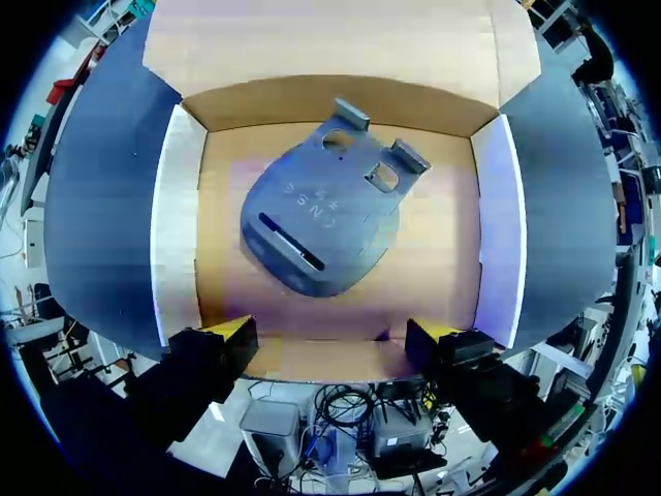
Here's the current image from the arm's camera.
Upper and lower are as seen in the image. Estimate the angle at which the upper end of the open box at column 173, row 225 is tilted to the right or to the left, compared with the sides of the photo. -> to the right by 2 deg
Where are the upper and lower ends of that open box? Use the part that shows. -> column 193, row 107 and column 183, row 343
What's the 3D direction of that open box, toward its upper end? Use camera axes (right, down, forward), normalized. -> [-0.02, -1.00, 0.00]
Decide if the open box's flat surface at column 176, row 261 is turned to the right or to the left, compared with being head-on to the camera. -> to the right
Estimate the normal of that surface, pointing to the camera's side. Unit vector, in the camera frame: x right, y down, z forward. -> [0.97, -0.04, -0.22]
